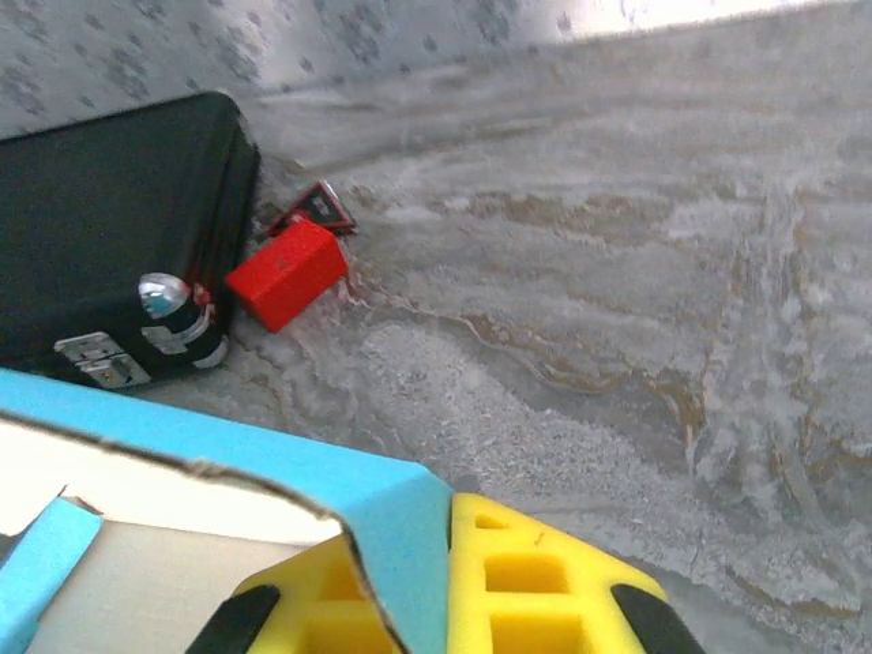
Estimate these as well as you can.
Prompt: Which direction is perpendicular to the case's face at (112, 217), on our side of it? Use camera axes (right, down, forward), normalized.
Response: [-0.17, -0.61, -0.77]

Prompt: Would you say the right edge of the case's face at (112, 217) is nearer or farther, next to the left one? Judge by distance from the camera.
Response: nearer

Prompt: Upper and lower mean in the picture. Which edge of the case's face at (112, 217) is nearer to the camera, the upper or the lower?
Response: lower

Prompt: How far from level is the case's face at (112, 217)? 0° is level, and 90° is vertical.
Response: 1°

